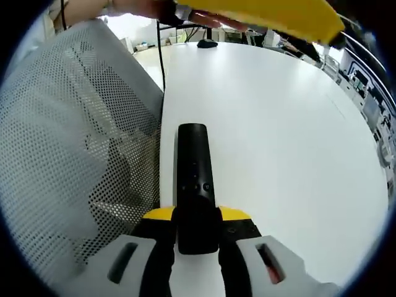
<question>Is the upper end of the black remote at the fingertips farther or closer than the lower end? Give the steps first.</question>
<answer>Ends: upper (191, 123); lower (197, 254)
Axis, lower to upper (right, down, forward): [-0.05, -0.85, 0.53]
Result: Farther</answer>
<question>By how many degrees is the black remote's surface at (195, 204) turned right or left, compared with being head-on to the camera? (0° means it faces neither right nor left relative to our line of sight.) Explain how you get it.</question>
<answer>Normal (right, down, forward): [-0.05, -0.53, -0.85]
Result: 4 degrees left</answer>
